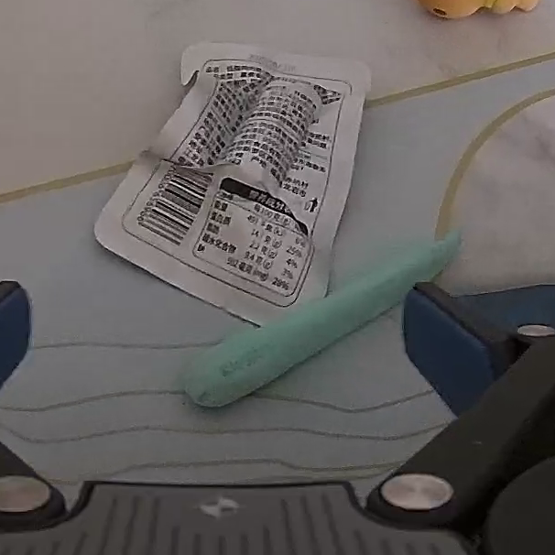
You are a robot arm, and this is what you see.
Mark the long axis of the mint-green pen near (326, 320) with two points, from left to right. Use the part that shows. (186, 394) and (462, 239)
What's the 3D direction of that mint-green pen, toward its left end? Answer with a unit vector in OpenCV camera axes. (-0.82, 0.41, -0.41)
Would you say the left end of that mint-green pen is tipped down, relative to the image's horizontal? yes
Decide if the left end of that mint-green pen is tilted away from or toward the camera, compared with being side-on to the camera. toward
